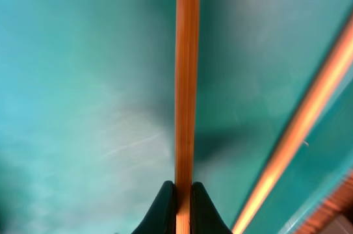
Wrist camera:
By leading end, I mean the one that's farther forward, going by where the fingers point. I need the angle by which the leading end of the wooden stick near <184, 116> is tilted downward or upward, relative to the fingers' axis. 73 degrees up.
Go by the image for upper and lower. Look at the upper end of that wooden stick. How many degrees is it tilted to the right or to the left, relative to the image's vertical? 1 degree right.
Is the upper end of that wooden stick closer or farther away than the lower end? Closer.
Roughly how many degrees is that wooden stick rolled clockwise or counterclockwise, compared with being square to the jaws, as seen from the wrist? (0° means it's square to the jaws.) 1 degree CW.
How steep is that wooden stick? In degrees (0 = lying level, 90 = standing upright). 18 degrees.
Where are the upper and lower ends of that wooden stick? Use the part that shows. <187, 0> and <181, 233>
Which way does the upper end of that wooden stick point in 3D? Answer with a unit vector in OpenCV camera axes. [0.02, -0.99, -0.14]
